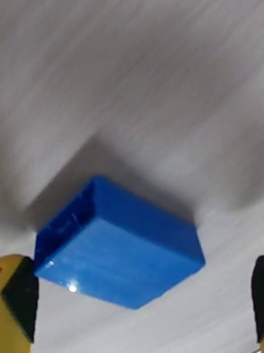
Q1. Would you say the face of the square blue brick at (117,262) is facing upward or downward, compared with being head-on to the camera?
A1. down

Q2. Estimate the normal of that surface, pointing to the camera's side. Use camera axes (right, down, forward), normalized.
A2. [0.07, 0.63, -0.77]

